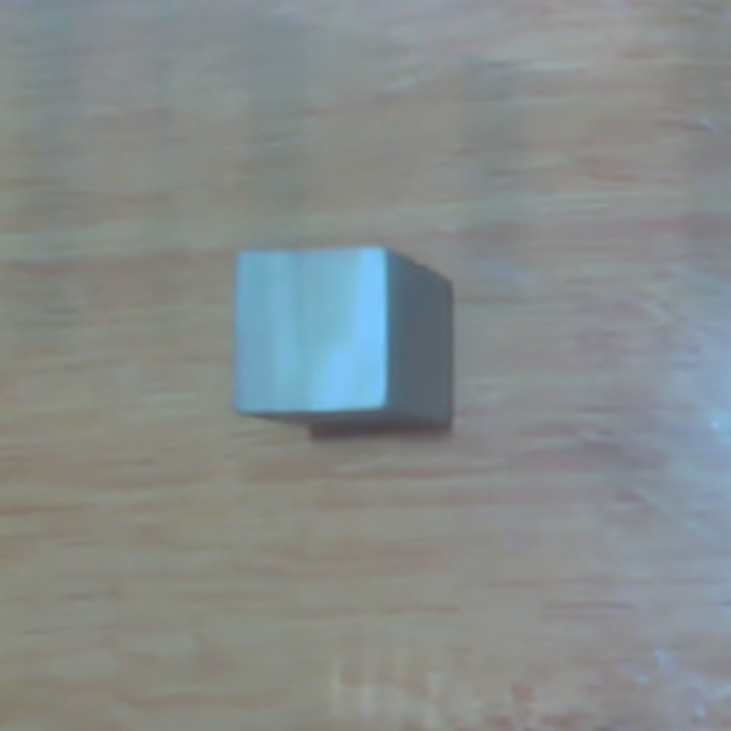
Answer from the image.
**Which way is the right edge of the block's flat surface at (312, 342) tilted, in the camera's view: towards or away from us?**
towards us

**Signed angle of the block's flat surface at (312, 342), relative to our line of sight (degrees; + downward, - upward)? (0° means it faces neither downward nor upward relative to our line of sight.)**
-10

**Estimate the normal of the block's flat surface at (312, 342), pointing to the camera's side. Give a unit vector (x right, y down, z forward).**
[-0.38, -0.14, -0.91]

